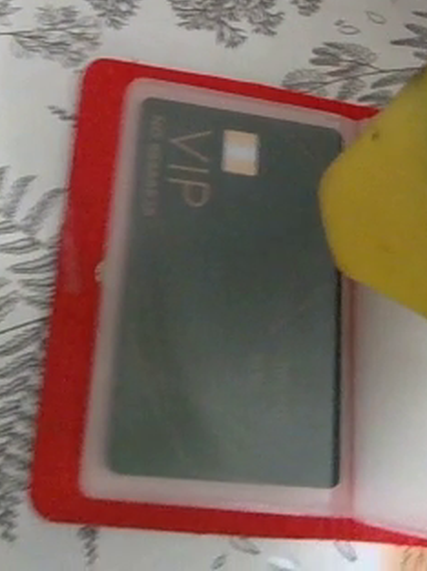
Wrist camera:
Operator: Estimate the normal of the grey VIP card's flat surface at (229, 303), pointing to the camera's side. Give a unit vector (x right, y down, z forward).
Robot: (0.28, -0.10, -0.96)
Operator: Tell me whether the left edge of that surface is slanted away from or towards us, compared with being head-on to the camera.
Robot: towards us
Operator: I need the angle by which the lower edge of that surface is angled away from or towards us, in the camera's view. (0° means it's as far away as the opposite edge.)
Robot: 5° towards us
